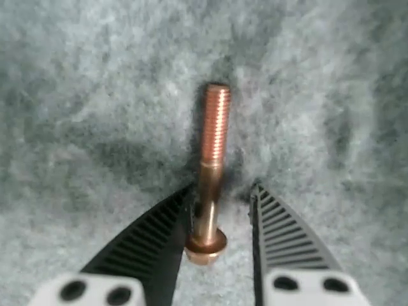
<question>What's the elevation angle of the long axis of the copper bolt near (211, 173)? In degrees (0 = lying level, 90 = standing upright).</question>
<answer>4 degrees</answer>
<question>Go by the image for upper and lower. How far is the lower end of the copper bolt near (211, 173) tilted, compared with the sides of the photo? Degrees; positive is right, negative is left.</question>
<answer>-5</answer>
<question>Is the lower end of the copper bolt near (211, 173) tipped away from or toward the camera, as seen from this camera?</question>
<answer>Away</answer>
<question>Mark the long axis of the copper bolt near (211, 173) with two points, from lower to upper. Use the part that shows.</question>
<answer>(203, 265) and (218, 84)</answer>
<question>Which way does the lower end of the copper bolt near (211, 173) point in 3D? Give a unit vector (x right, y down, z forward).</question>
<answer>(-0.07, 0.93, 0.37)</answer>
